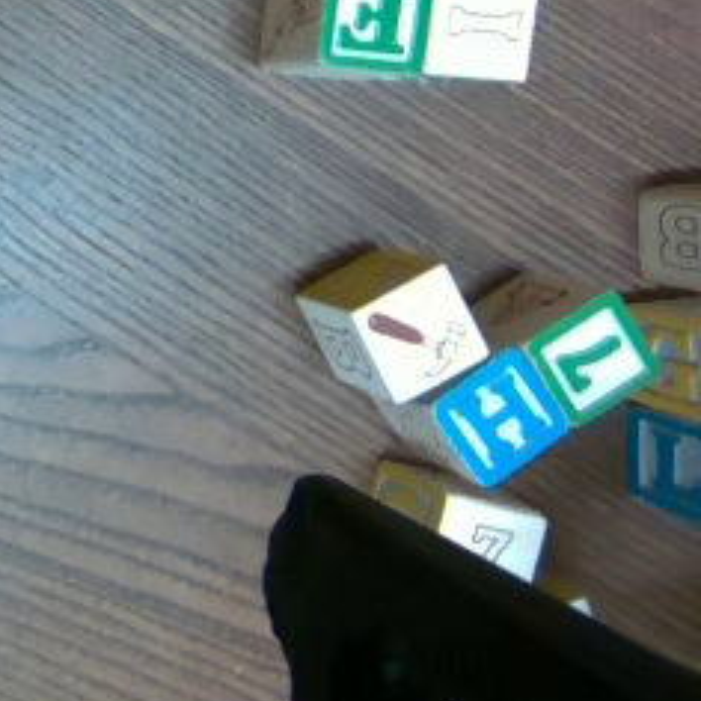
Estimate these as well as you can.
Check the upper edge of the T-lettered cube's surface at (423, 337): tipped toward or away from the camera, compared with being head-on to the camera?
toward the camera
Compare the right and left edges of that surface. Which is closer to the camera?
the left edge
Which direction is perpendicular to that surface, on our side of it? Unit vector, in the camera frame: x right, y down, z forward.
x=0.53, y=0.17, z=-0.83
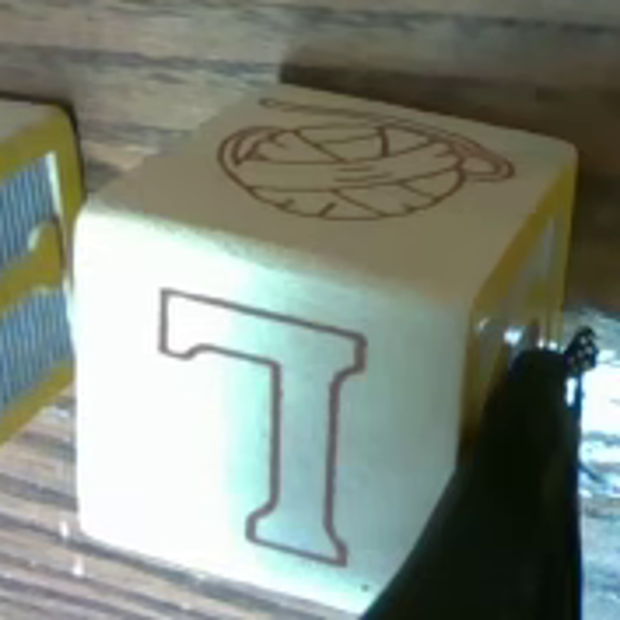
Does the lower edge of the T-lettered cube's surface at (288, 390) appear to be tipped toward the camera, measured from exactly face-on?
no
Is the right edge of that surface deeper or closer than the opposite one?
closer
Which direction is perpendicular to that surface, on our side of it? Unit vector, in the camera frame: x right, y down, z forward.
x=-0.45, y=0.42, z=-0.79
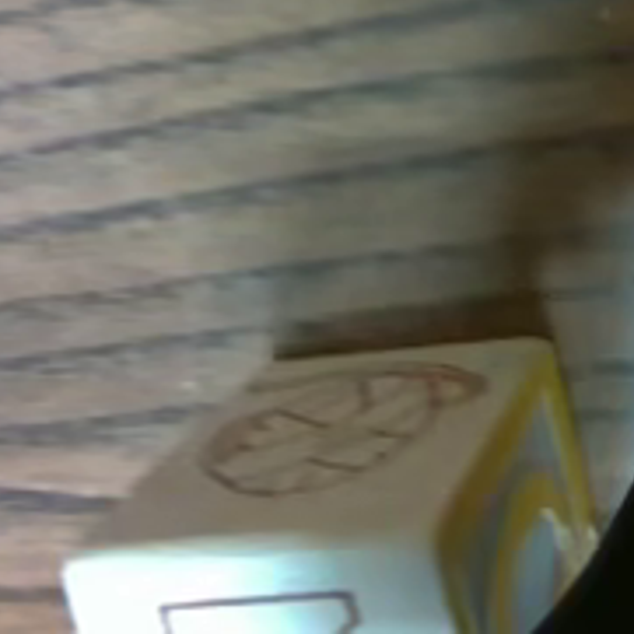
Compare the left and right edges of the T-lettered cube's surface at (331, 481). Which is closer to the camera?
the right edge
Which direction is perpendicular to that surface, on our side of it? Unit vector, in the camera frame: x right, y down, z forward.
x=-0.26, y=-0.88, z=-0.40
